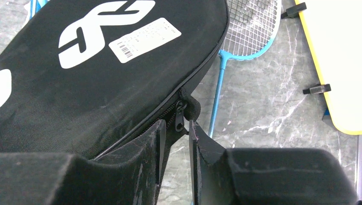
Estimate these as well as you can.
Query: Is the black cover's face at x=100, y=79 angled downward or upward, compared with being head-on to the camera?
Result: up
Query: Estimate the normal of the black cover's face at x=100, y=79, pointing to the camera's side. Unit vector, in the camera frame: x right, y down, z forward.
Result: (-0.02, -0.44, -0.90)
